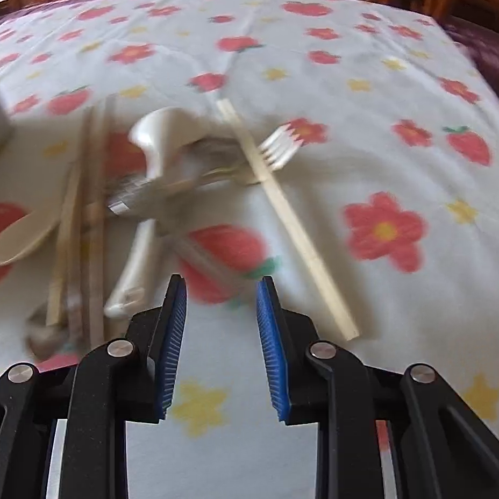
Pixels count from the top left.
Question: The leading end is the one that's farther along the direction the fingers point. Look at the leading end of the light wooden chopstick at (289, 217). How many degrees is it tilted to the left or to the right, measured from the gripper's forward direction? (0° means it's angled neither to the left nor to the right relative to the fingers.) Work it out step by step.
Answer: Ends: upper (219, 98); lower (352, 339)
Axis, lower to upper (right, down, forward): [-0.35, -0.81, 0.47]
Fingers: [-0.08, -0.38, 0.92]
Result: To the left by 22°.

